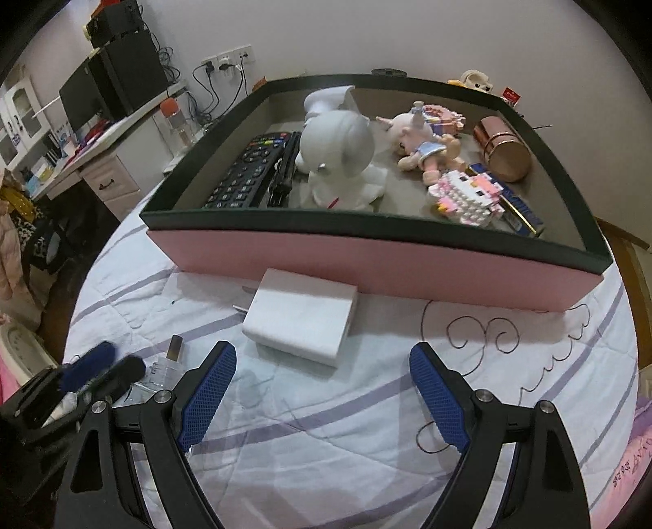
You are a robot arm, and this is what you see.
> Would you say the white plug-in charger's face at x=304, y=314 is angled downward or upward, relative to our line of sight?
Up.
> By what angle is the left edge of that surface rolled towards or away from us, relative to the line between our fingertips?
Towards by 1°.
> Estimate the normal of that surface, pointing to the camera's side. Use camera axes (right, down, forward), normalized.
(0.04, -0.49, -0.87)
